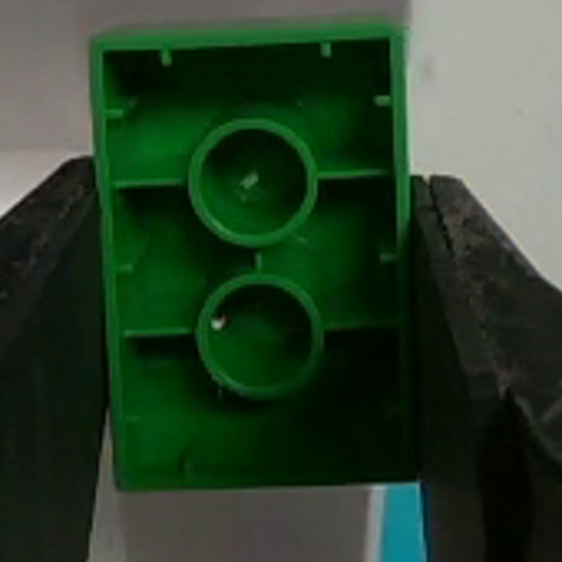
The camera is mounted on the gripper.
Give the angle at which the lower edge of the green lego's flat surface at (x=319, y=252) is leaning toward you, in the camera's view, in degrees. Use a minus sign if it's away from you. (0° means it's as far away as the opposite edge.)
-4

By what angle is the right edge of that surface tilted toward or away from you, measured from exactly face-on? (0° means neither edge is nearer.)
1 degree toward.

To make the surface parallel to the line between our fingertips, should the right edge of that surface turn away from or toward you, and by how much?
0 degrees.

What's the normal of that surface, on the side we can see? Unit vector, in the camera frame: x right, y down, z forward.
x=-0.04, y=0.08, z=-1.00

